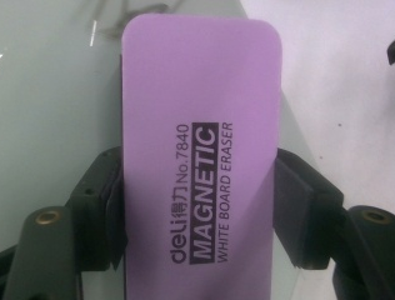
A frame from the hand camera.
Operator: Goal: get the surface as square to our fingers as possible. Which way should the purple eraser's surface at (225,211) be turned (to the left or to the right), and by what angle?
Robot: Turn it 6 deg left
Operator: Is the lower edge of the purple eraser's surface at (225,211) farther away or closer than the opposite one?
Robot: Farther away
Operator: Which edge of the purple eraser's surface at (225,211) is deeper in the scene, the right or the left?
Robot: Right
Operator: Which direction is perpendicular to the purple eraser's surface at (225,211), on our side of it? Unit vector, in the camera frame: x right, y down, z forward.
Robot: x=0.21, y=0.09, z=-0.97
